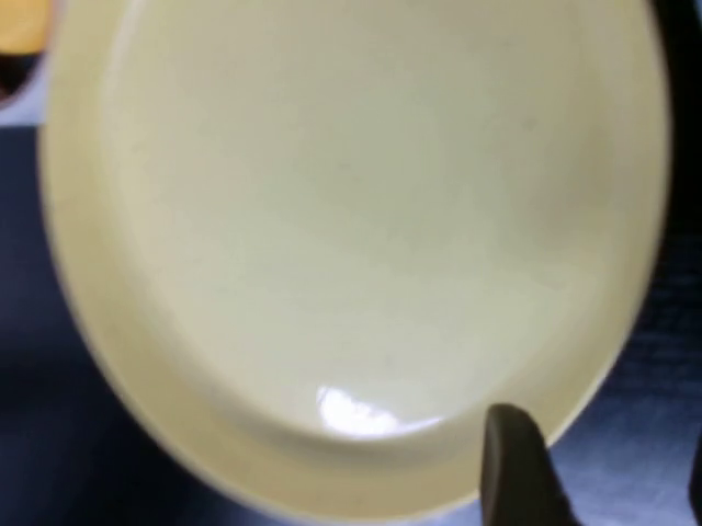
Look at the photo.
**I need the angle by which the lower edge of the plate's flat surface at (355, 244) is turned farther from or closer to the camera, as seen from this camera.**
Farther from the camera by 6 degrees

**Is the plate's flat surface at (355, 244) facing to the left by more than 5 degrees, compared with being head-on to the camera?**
Yes

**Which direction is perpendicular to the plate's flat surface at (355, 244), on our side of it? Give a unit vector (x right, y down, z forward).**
[-0.48, 0.12, -0.87]

